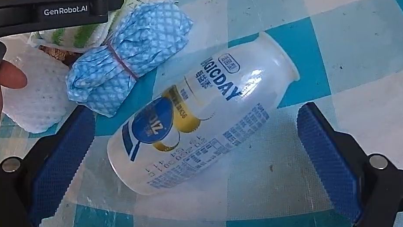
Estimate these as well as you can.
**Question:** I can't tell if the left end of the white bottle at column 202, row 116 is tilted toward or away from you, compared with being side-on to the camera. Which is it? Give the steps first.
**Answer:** Ends: left column 120, row 178; right column 282, row 48
Axis, right to left (right, down, forward): x=-0.77, y=0.63, z=0.15
Result: Away from me.

